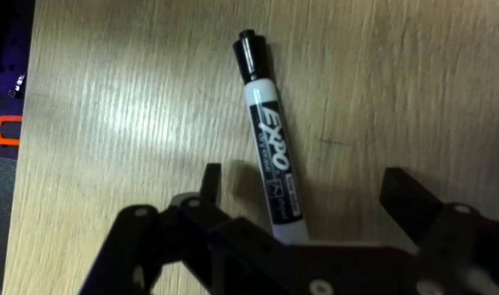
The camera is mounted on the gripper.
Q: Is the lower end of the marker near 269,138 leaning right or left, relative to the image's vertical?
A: right
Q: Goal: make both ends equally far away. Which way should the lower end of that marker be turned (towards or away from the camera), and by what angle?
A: turn it away from the camera by 4°
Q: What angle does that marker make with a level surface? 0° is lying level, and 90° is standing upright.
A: 1°
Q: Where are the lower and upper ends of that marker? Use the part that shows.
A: 291,245 and 247,29
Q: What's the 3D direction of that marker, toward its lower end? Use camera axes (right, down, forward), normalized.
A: [0.19, 0.98, -0.05]
